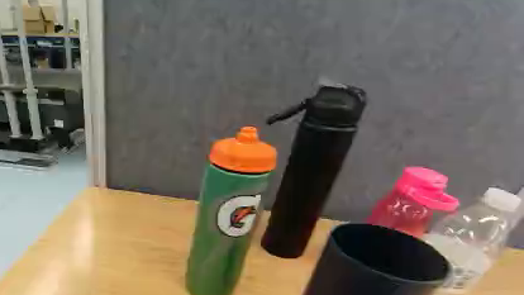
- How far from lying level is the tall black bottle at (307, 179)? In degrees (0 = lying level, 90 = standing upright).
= 88°
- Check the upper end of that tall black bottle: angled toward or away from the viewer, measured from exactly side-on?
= Toward the viewer
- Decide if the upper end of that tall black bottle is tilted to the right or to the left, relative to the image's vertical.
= To the right
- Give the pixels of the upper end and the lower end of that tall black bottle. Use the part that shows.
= (341, 85) and (278, 256)
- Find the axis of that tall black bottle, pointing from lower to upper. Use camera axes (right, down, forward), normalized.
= x=0.18, y=-0.95, z=-0.24
